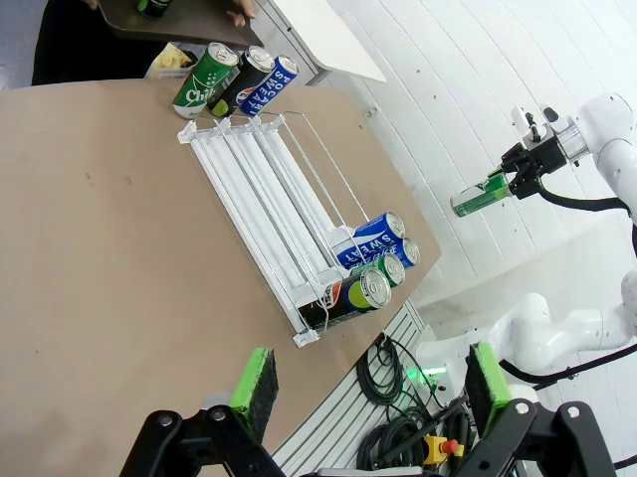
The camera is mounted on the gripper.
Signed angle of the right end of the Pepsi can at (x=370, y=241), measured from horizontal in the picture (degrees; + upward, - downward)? 34
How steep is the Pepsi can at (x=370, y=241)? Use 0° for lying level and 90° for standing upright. 84 degrees.
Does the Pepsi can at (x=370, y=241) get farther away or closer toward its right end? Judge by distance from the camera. Closer.
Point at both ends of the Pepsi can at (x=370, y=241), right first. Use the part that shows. (x=401, y=220) and (x=339, y=261)
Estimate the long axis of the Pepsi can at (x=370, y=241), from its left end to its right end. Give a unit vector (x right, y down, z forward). [0.62, -0.48, -0.61]
